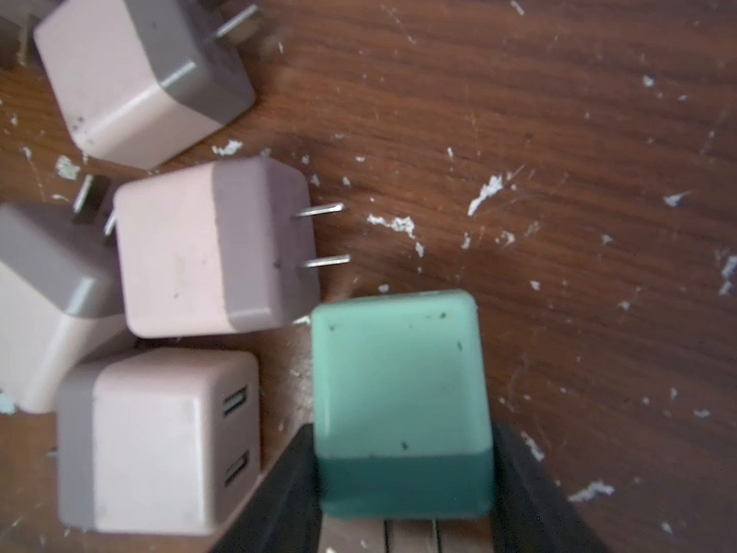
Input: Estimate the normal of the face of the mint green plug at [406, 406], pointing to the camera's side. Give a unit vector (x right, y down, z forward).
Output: x=-0.18, y=-0.05, z=-0.98
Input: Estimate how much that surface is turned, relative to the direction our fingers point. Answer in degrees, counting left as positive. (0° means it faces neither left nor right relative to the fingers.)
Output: 7
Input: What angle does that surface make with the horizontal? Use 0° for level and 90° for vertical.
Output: 4°
